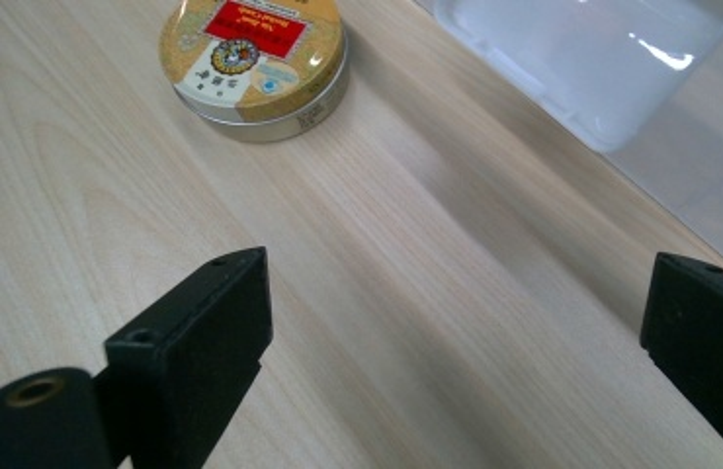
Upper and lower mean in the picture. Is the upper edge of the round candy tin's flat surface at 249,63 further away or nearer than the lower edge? Further away
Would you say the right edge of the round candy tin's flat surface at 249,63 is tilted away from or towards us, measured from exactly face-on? Towards us
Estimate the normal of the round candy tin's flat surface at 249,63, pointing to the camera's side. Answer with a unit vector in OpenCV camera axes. (-0.12, -0.36, -0.92)
